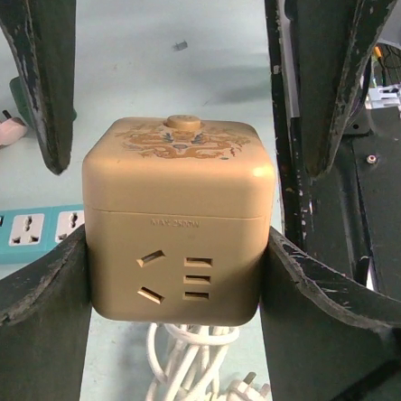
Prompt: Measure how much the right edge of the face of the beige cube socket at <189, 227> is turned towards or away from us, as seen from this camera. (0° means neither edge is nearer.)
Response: Towards by 1°.

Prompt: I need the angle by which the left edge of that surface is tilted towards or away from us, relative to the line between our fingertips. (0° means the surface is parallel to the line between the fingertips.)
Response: Away by 2°.

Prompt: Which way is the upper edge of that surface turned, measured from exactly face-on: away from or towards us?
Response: Towards.

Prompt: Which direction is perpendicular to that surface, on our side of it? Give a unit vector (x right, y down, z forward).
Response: (0.00, 0.43, -0.90)

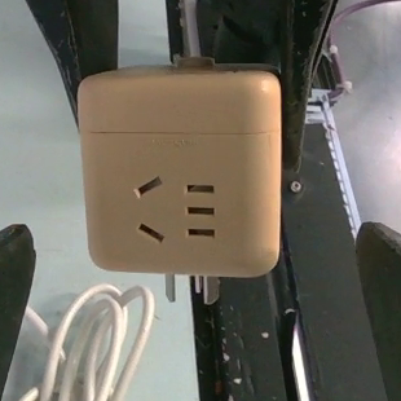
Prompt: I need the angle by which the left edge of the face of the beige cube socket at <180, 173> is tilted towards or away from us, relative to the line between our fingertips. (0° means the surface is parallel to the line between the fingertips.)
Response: Away by 7°.

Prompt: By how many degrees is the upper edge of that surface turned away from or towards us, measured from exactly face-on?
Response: Towards by 14°.

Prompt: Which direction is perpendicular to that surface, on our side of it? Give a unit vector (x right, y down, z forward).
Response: (-0.13, 0.29, -0.95)

